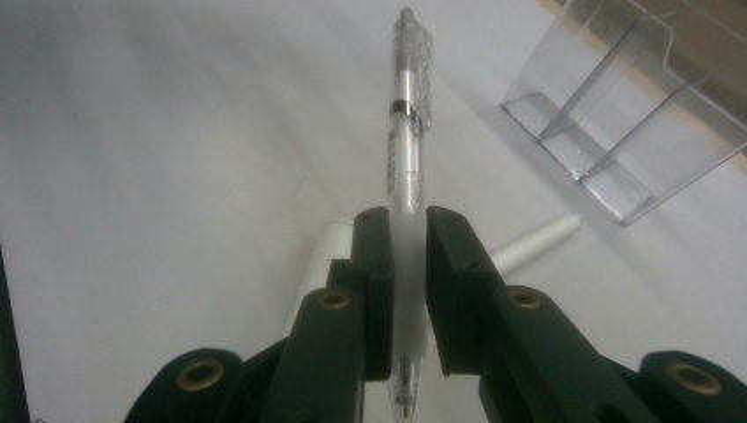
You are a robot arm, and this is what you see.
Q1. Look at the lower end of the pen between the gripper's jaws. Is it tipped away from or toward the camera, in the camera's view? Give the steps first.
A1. Ends: lower (x=408, y=422); upper (x=408, y=7)
Axis, upper to lower (right, down, forward): [-0.04, 0.91, -0.41]
Result: Toward.

